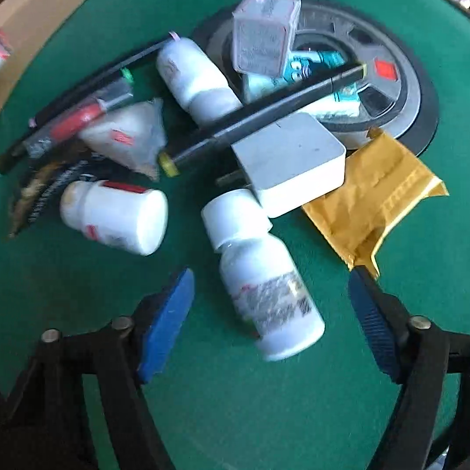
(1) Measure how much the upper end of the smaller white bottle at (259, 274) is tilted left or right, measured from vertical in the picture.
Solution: 25° left
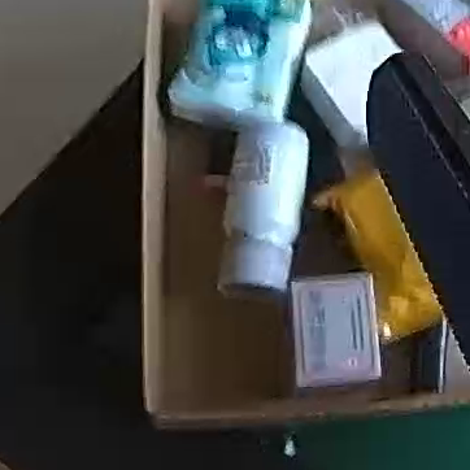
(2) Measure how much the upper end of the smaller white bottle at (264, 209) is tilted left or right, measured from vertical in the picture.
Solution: 7° right
